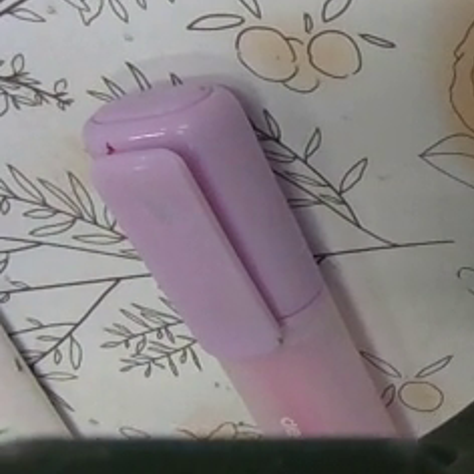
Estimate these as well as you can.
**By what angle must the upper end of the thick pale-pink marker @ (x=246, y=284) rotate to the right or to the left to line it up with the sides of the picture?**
Turn it to the right by 30 degrees.

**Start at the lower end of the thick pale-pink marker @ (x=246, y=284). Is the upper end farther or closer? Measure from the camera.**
Closer.

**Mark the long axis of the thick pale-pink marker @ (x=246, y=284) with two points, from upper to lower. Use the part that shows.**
(x=136, y=93) and (x=351, y=462)

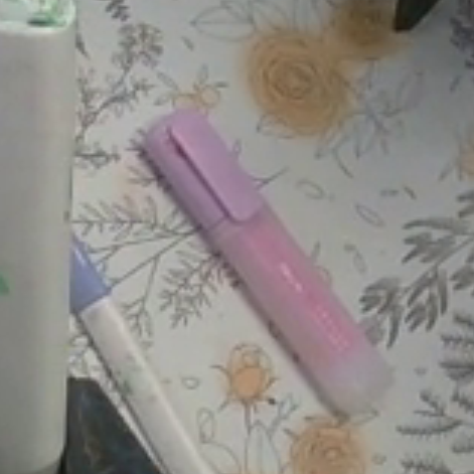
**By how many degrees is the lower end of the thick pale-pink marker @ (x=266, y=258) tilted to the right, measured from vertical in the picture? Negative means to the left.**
36

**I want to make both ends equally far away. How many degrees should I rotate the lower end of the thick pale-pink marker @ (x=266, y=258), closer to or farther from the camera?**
Turn it closer to the camera by 4 degrees.

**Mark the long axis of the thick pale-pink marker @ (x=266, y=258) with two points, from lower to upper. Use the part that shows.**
(x=371, y=405) and (x=164, y=117)

